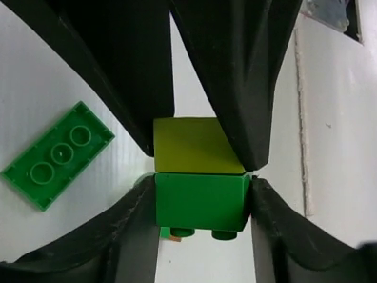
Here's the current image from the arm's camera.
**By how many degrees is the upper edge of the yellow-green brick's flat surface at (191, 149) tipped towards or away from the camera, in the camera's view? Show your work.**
Normal (right, down, forward): (-0.27, -0.01, -0.96)
Result: 0°

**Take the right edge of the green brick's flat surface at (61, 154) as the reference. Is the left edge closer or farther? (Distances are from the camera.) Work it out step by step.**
Normal (right, down, forward): (0.53, -0.15, -0.83)
Result: Closer

